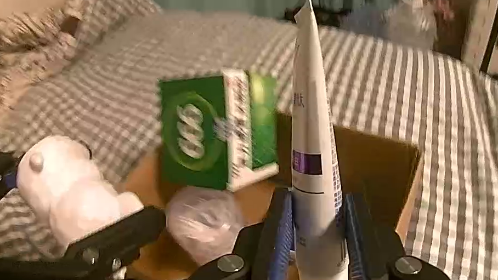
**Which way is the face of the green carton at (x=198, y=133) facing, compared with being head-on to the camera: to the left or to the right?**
left

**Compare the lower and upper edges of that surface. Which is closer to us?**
upper

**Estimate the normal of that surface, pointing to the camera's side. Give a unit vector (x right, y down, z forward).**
x=-0.51, y=0.13, z=-0.85

